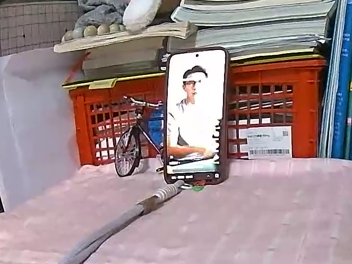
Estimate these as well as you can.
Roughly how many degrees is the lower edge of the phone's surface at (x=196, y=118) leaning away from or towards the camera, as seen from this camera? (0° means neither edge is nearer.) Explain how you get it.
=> Normal (right, down, forward): x=-0.37, y=-0.04, z=-0.93
Result: 5 deg towards the camera
